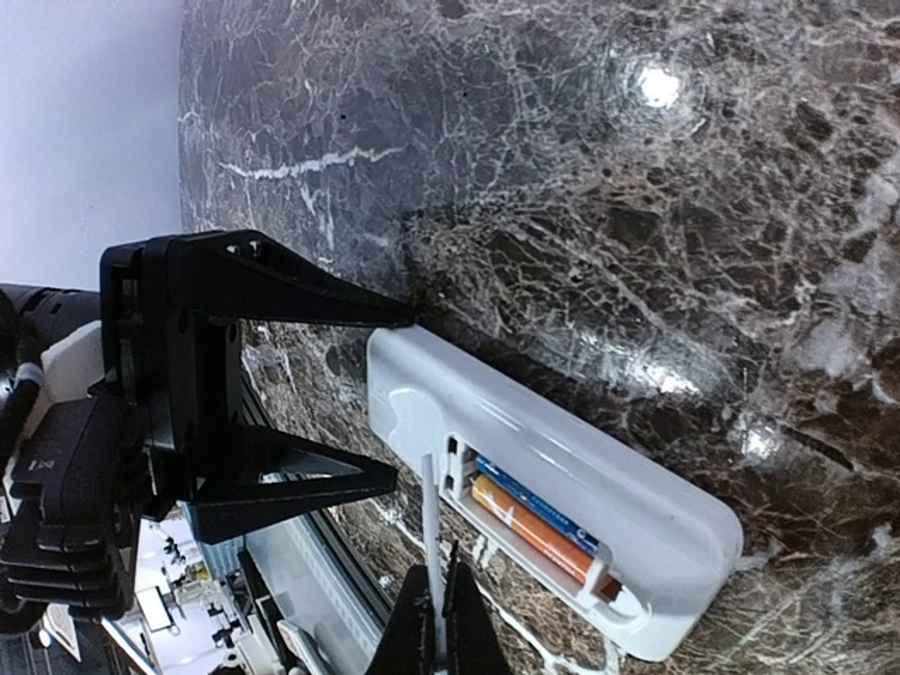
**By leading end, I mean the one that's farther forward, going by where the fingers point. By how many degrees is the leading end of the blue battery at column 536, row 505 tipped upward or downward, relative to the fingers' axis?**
1 deg down

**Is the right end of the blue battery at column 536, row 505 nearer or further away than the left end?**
nearer

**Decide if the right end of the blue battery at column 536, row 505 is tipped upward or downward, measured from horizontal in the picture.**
down

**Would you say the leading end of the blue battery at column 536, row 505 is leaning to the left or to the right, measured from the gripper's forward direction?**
left

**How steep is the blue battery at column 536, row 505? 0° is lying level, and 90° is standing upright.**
2 deg

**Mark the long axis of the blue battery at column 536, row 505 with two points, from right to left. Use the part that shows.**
column 598, row 551 and column 475, row 459

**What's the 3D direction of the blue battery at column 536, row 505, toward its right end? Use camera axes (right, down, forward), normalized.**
[0.61, 0.33, -0.72]

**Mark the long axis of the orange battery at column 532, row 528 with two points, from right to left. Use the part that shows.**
column 592, row 573 and column 473, row 483

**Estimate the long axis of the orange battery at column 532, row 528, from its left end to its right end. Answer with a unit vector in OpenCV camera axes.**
[0.59, 0.29, -0.76]

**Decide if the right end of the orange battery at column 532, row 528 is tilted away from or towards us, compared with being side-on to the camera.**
towards

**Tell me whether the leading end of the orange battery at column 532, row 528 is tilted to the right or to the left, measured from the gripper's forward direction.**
left

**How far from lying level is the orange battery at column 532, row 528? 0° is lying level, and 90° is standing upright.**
3 deg

